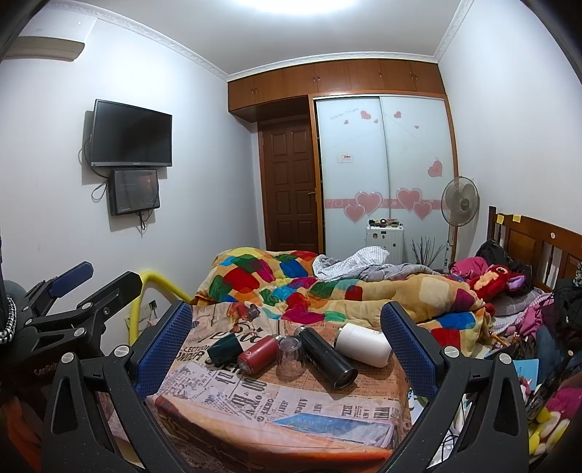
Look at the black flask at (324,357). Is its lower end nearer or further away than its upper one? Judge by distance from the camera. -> Nearer
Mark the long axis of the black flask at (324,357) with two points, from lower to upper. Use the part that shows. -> (349,385) and (299,327)
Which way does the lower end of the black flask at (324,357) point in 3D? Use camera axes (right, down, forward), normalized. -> [0.41, 0.23, -0.88]
